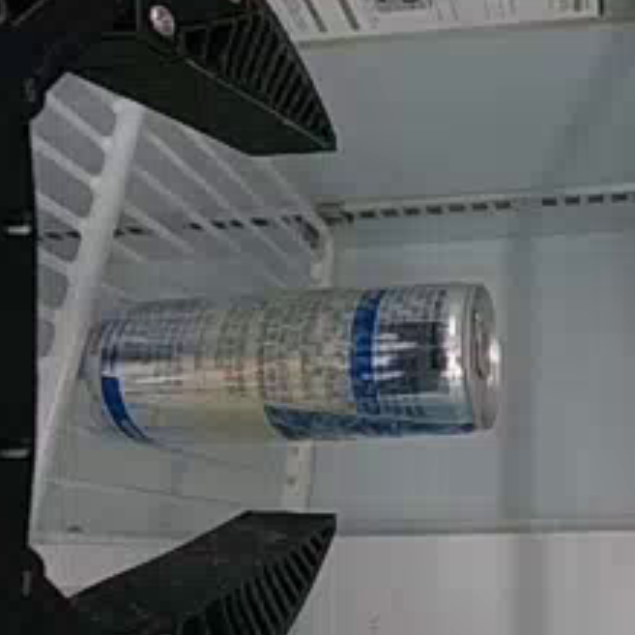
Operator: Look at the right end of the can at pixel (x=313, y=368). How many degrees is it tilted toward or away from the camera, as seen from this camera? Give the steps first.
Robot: Ends: right (x=500, y=360); left (x=82, y=377)
Axis, left to right (right, down, forward): x=0.91, y=-0.05, z=-0.41
Result: 27° toward
